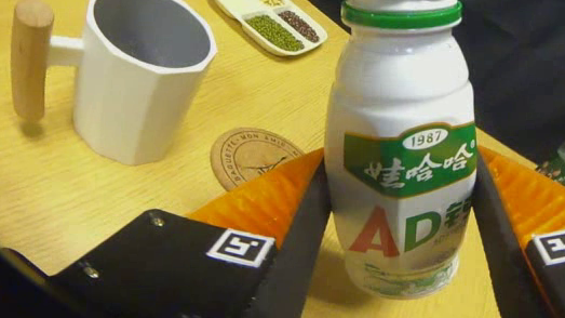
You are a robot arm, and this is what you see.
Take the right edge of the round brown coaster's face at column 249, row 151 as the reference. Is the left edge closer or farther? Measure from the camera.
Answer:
Closer.
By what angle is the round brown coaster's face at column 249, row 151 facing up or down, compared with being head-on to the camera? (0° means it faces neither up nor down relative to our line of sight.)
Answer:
43 deg up.
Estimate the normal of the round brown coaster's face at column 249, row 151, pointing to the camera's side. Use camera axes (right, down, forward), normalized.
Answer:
(0.36, -0.64, -0.68)
